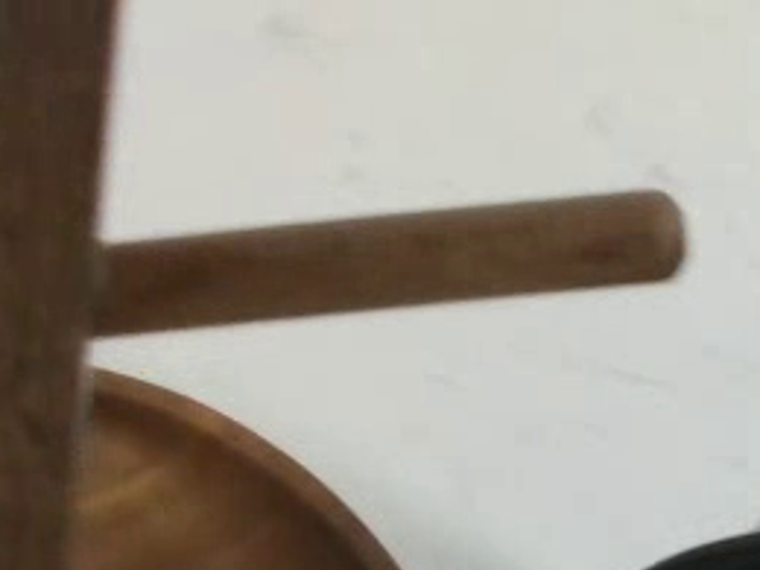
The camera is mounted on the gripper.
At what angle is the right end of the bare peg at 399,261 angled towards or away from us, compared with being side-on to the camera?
Towards by 12 degrees
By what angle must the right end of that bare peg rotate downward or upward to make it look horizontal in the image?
Turn it down by 6 degrees
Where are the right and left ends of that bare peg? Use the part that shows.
686,230 and 87,296
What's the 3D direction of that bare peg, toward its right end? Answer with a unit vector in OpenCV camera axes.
x=0.96, y=-0.15, z=-0.22
